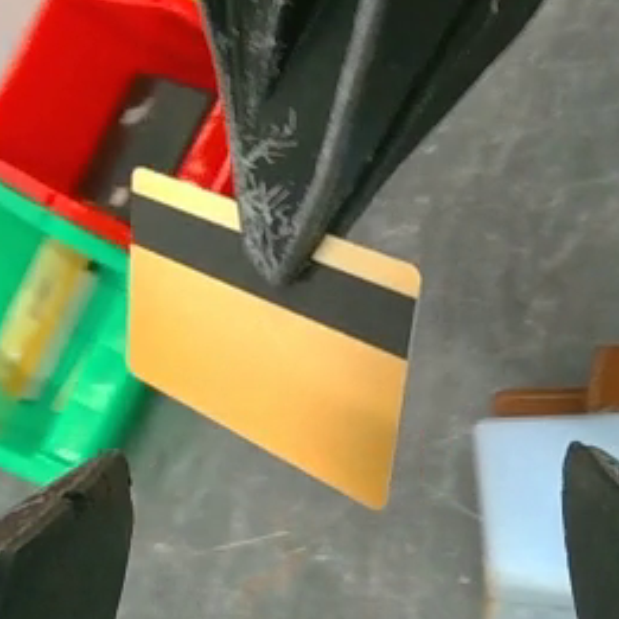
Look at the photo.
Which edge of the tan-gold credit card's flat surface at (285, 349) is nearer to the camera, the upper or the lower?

upper

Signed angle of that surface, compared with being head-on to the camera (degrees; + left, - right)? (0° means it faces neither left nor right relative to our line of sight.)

43

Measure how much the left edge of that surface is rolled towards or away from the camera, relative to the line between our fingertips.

37 degrees away

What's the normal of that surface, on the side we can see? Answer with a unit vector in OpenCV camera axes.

x=-0.64, y=0.17, z=-0.75

